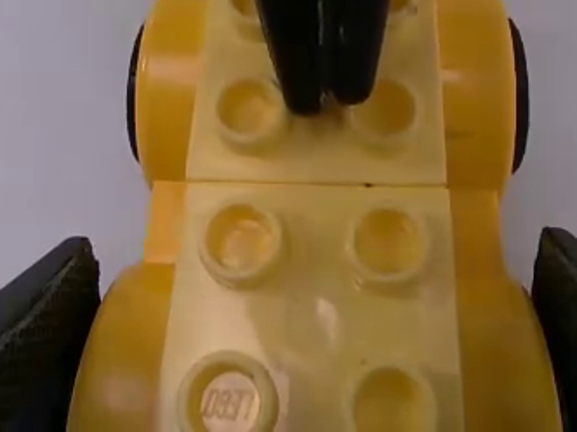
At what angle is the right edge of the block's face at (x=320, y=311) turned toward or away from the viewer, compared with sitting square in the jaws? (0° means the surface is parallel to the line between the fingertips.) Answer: 3 degrees toward.
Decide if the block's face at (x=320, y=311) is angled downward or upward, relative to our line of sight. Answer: Up.
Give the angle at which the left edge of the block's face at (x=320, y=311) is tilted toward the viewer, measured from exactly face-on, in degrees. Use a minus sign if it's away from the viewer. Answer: -3
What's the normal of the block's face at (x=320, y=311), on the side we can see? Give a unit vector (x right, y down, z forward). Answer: x=-0.09, y=-0.28, z=-0.96
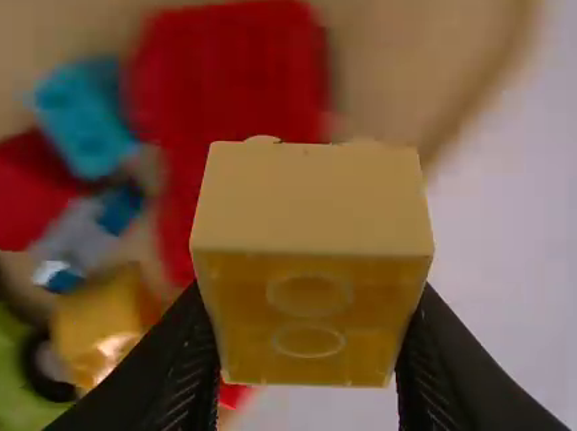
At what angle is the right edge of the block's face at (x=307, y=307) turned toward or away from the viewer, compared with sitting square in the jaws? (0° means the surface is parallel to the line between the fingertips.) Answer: 2 degrees toward.
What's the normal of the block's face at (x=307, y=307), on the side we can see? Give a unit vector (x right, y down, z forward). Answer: x=-0.05, y=0.78, z=-0.62
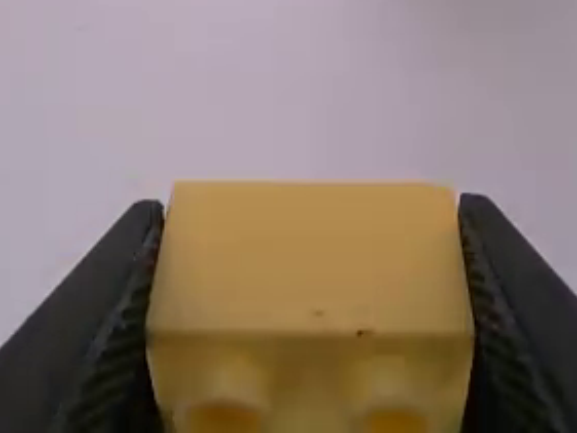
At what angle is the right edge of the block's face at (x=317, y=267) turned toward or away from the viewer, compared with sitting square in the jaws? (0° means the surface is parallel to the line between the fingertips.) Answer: 1 degree away.
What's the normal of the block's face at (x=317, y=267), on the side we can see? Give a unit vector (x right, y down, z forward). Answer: x=-0.01, y=-0.65, z=-0.76
